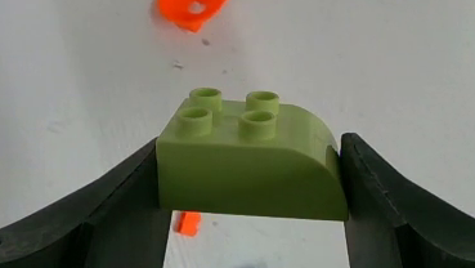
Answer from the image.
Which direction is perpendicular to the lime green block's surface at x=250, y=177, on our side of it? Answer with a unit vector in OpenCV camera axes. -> x=-0.10, y=0.44, z=-0.89
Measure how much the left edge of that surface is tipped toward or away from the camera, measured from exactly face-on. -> 5 degrees away
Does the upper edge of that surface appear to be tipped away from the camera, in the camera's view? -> Nope
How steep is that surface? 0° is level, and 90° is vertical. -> 43 degrees
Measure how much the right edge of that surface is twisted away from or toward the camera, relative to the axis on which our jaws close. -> 2 degrees toward
